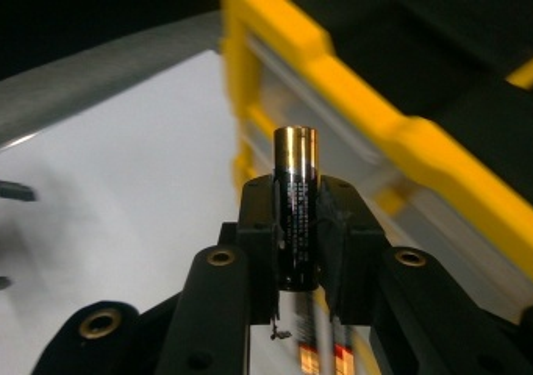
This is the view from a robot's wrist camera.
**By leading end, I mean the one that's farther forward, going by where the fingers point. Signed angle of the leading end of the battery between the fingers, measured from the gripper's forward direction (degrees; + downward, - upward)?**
-73

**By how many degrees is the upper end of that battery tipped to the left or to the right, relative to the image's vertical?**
0 degrees.

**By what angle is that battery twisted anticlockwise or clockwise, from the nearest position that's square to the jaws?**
1 degree anticlockwise.

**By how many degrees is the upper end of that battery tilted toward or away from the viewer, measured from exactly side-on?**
5 degrees toward the viewer.

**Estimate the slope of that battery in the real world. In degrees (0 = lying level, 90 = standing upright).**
29 degrees.

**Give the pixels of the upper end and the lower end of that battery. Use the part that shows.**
column 298, row 127 and column 298, row 291

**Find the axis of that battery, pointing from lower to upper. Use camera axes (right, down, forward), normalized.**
(0.00, -1.00, -0.02)

